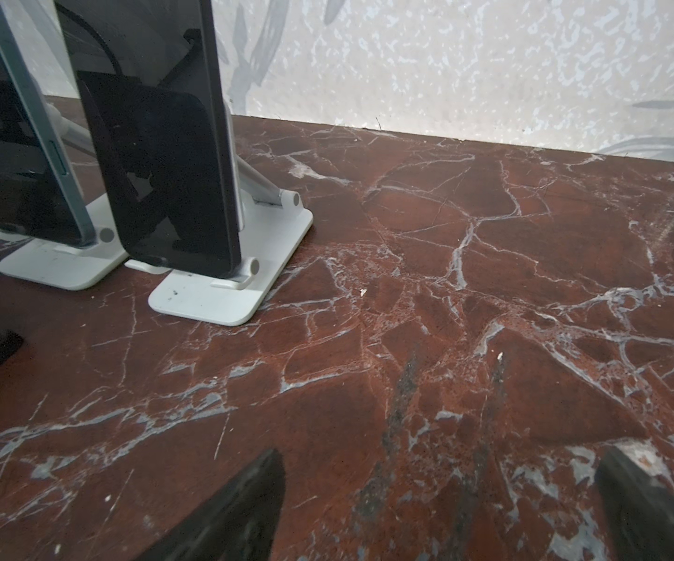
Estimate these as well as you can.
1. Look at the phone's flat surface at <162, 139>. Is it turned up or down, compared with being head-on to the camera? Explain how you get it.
Normal (right, down, forward): [-0.41, 0.40, -0.82]
Result: Down
